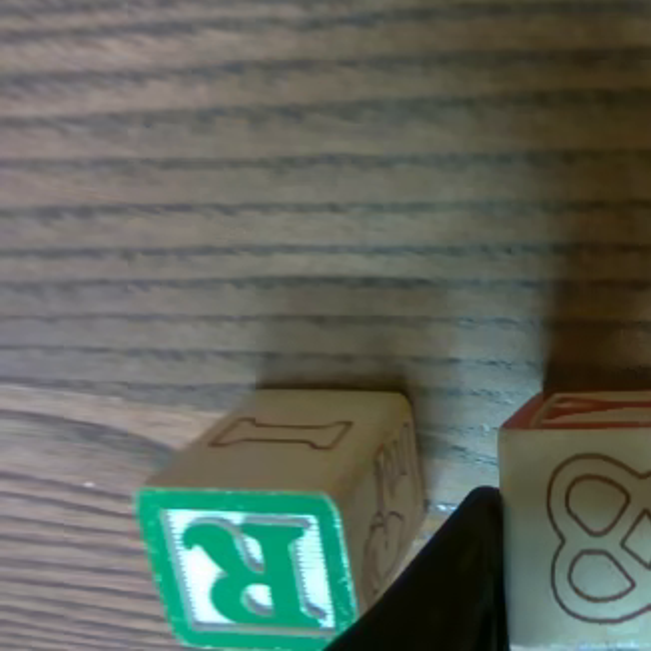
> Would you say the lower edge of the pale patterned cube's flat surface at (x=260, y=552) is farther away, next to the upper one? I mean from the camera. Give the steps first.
Normal (right, down, forward): [-0.43, 0.36, -0.83]
Result: Yes
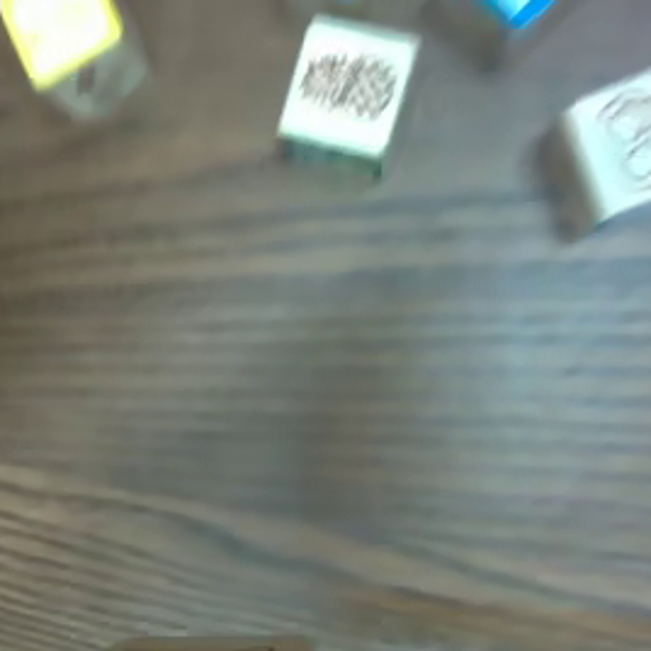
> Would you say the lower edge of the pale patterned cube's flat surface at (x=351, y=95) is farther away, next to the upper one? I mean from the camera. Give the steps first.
Normal (right, down, forward): [-0.08, -0.08, -0.99]
Result: No
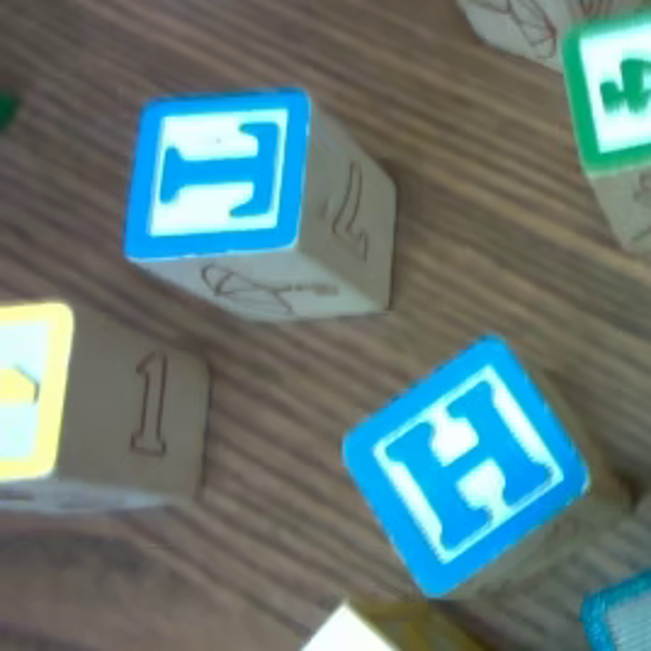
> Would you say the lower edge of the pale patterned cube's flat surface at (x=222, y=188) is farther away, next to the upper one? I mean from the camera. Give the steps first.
Normal (right, down, forward): [-0.50, -0.32, -0.80]
Result: No
